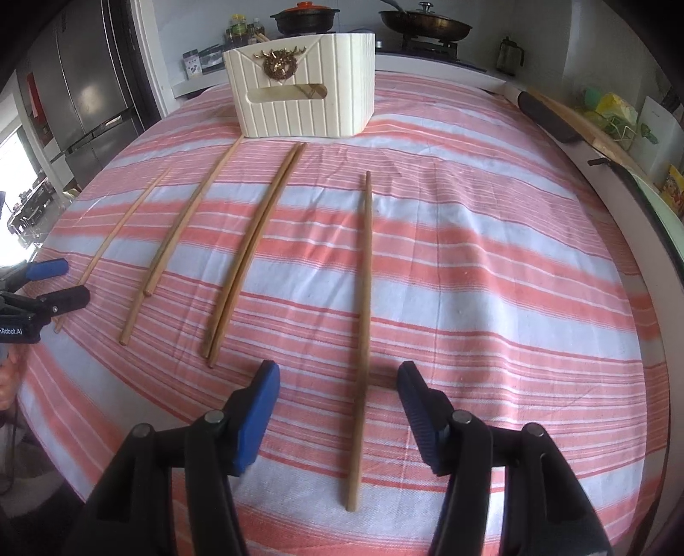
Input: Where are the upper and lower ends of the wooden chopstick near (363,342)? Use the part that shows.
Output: (368,171) and (350,511)
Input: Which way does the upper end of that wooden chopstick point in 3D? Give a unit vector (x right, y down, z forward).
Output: x=0.08, y=-0.82, z=0.57
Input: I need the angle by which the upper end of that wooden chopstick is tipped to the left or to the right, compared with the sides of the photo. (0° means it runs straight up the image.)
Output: right by 3 degrees
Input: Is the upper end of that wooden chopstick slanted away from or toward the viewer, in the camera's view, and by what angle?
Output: away by 34 degrees
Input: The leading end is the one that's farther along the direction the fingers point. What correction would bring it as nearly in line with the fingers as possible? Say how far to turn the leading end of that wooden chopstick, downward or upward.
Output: turn it down by 44 degrees
